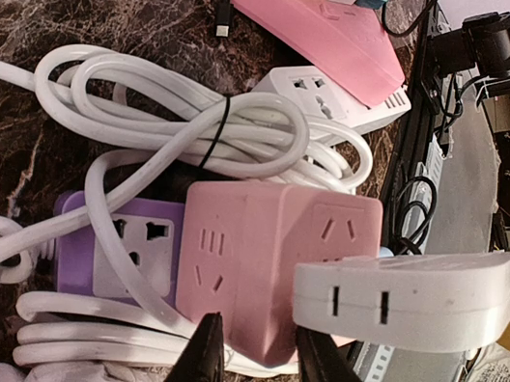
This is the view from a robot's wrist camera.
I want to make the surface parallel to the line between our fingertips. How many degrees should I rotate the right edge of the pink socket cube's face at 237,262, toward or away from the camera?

Turn it 49° away from the camera.

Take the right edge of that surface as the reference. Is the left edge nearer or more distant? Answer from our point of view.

More distant.

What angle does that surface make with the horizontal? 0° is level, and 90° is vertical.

90°.

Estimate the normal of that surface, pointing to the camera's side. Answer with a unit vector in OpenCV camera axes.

(-0.77, -0.14, -0.62)

